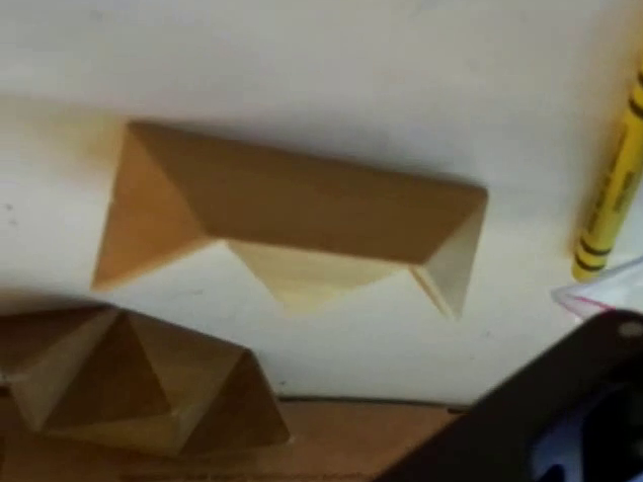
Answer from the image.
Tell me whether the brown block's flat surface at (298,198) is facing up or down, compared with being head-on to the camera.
up

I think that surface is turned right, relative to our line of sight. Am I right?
yes

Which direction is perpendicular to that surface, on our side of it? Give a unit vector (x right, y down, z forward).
x=0.23, y=-0.51, z=-0.83

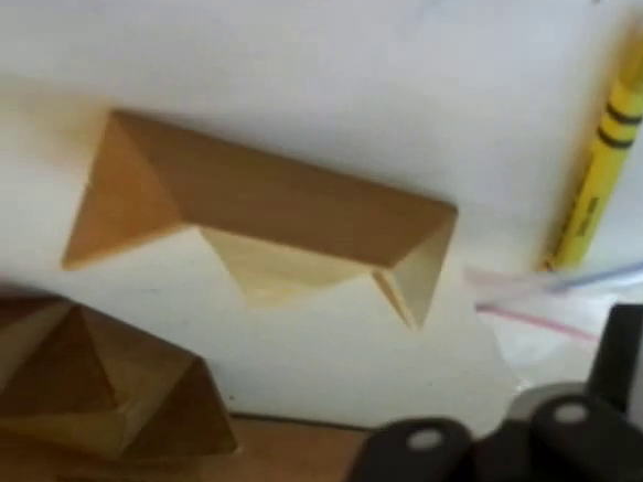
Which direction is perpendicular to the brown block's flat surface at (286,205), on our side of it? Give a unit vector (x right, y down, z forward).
x=0.32, y=-0.52, z=-0.79

